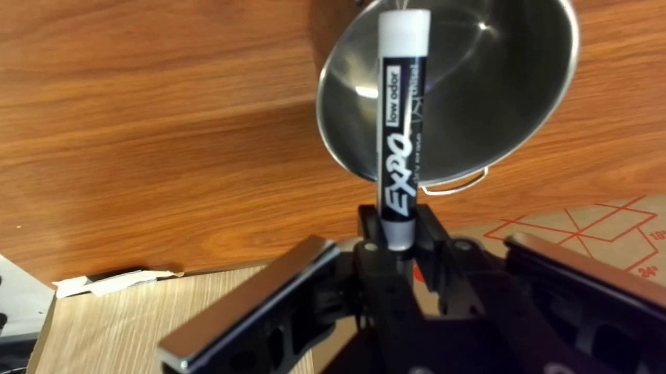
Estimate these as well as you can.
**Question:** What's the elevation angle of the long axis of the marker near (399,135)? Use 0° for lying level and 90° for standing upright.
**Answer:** 26°.

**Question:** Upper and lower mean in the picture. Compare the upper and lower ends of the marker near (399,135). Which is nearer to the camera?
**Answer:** Upper.

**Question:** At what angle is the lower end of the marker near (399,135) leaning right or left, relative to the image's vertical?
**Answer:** Left by 2°.

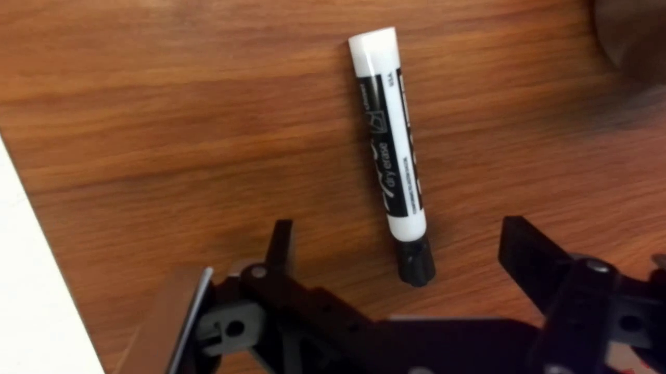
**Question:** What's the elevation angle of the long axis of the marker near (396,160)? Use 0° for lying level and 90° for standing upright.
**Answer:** 1°.

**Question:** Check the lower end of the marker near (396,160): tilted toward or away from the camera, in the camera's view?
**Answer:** Away.

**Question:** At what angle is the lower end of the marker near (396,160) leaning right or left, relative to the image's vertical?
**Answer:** Right by 11°.

